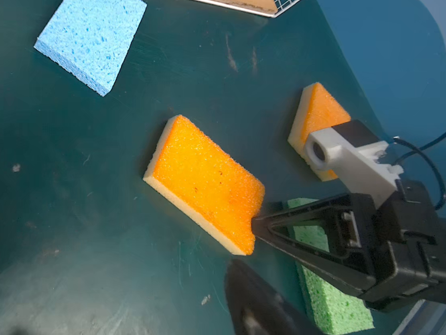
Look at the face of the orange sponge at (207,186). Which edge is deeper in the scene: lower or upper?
Upper

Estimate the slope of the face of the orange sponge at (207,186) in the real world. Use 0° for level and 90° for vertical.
2 degrees

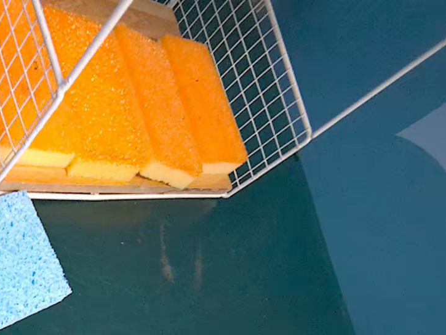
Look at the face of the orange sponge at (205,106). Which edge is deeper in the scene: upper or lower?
Upper

